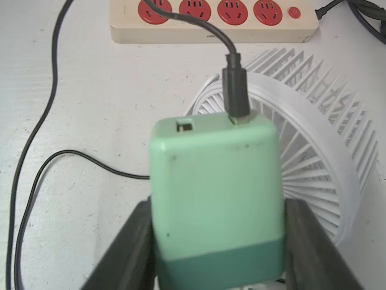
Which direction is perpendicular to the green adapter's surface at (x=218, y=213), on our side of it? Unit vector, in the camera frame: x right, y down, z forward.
[0.10, 0.22, -0.97]
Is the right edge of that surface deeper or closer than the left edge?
Deeper
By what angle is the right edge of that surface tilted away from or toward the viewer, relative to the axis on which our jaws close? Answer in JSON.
{"direction": "away", "degrees": 7}
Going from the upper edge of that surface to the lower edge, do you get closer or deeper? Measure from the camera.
Deeper
